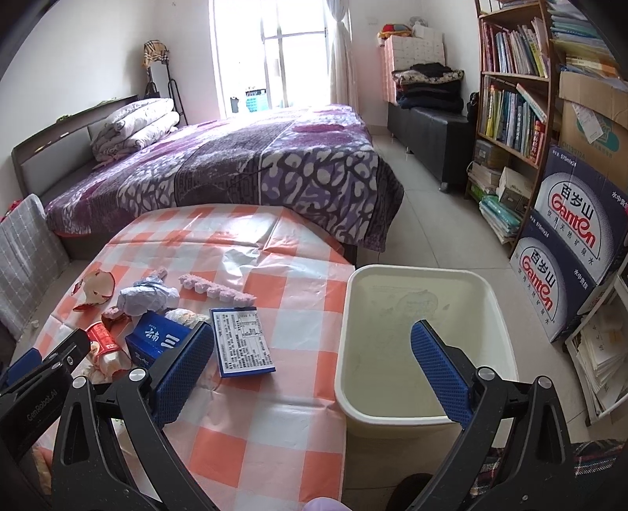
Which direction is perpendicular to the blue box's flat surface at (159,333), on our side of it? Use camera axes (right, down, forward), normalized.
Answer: (-0.12, -0.69, -0.72)
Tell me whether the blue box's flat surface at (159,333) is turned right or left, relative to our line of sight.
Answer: left
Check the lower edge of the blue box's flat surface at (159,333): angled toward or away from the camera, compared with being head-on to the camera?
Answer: toward the camera
